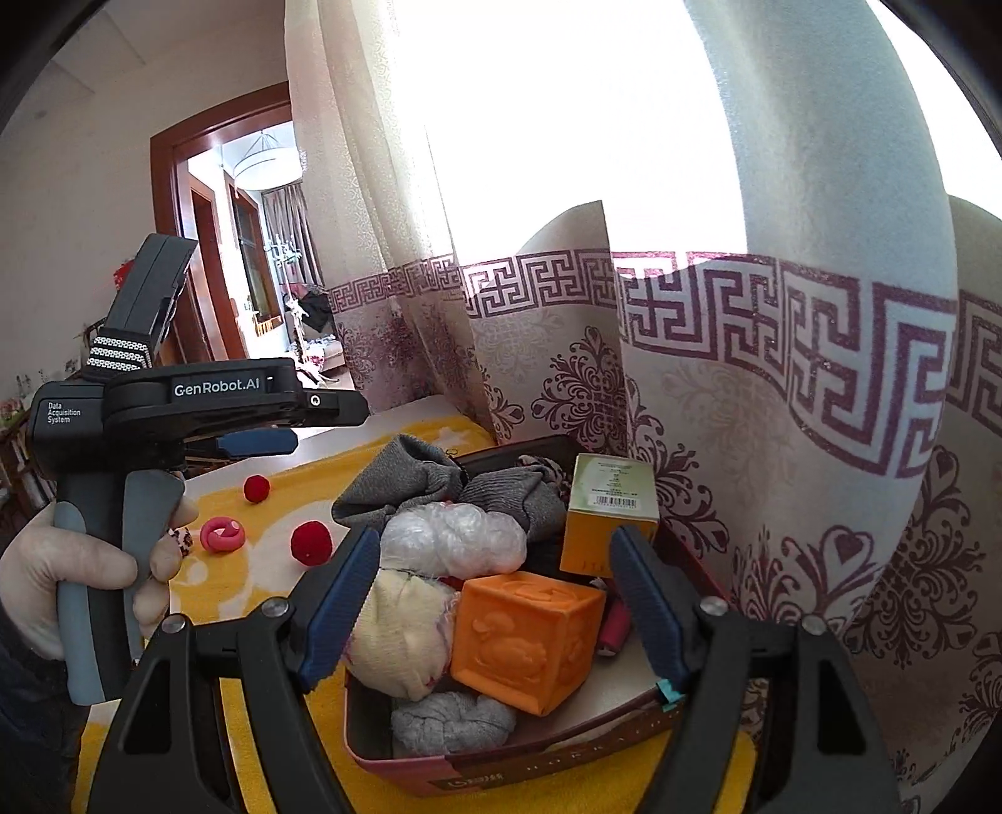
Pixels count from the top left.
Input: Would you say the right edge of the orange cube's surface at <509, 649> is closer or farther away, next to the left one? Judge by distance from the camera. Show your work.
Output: Normal (right, down, forward): [-0.50, -0.26, -0.83]
Result: Closer.
